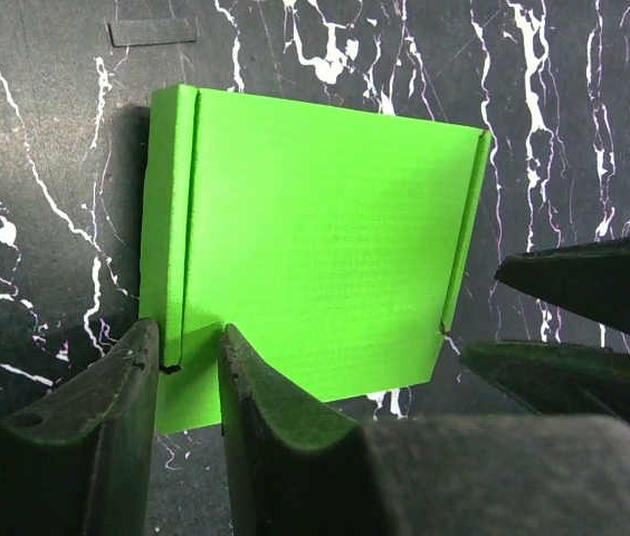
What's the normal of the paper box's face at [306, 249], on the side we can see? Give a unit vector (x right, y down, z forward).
(0.61, 0.22, -0.76)

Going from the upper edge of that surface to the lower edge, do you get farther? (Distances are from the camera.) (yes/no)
yes

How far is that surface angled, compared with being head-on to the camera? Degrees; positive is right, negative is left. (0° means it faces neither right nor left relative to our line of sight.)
38

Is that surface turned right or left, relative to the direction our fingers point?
right

